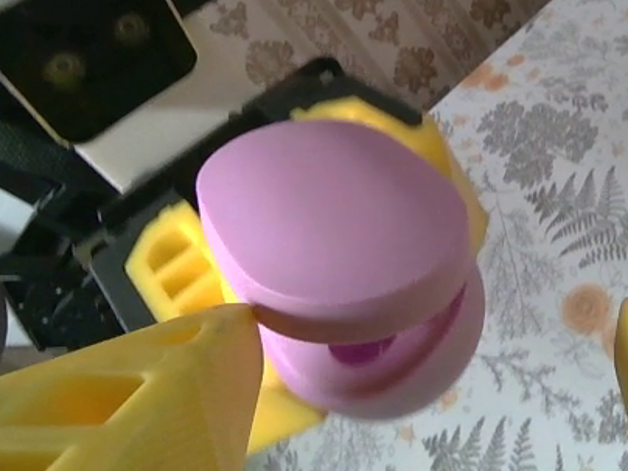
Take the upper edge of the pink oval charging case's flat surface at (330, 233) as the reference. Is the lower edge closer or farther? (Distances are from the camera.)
Closer.
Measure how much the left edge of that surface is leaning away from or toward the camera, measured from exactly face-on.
Away by 3°.
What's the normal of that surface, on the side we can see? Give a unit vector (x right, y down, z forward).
(-0.05, -0.73, -0.68)
